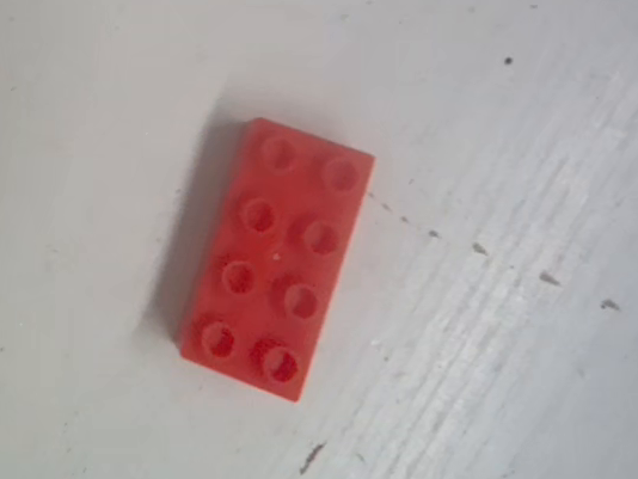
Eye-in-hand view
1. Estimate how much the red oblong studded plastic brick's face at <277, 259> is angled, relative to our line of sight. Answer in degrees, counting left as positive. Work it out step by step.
Normal (right, down, forward): (0.17, 0.02, -0.98)
Result: -7
